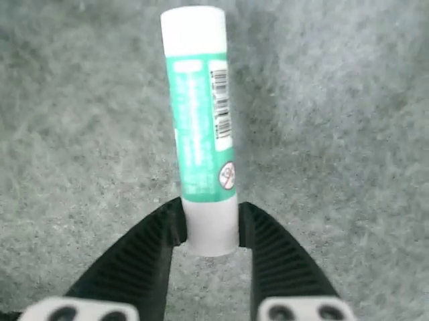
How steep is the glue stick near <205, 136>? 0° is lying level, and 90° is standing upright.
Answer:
7°
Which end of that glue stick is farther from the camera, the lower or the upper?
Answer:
Lower
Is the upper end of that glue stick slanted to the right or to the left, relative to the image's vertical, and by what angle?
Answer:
5° left
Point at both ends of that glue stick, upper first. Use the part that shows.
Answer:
<193, 5> and <215, 256>
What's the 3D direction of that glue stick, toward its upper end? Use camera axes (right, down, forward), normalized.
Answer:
(-0.07, -0.96, -0.28)
